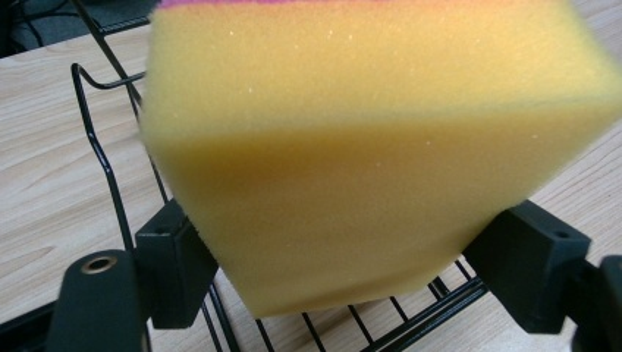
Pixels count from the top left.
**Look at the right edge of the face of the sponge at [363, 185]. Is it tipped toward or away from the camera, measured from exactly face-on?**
Away

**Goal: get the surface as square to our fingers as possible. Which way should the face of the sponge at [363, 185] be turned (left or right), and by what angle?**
Turn it left by 11°

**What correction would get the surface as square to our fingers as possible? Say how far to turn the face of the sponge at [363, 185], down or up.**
Turn it up by 38°

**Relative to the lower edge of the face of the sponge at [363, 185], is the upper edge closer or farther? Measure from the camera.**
Closer

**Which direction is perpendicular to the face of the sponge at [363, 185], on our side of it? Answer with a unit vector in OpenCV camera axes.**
(0.15, 0.82, -0.56)

